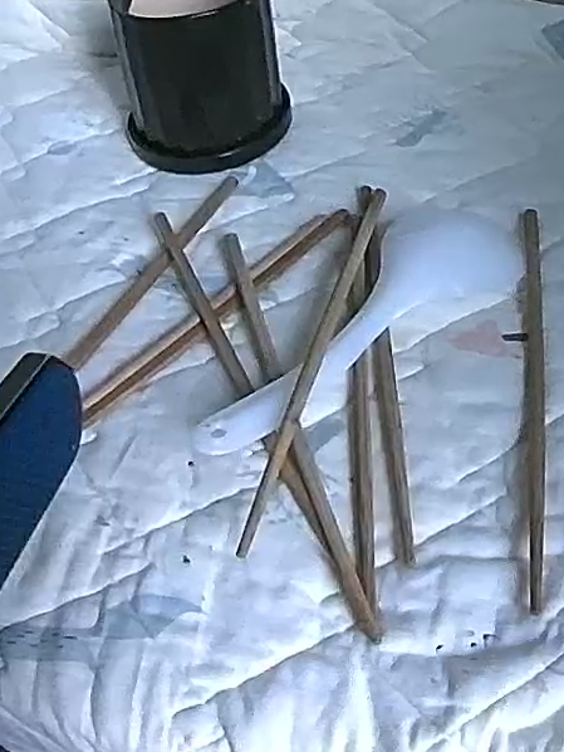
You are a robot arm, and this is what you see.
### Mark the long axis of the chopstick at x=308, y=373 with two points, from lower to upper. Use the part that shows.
x=238, y=555 and x=380, y=189

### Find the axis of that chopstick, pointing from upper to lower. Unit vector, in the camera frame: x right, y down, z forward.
x=-0.33, y=0.78, z=-0.53

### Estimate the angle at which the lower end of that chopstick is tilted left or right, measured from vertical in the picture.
Left by 21 degrees.

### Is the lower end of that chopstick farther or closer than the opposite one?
Closer.

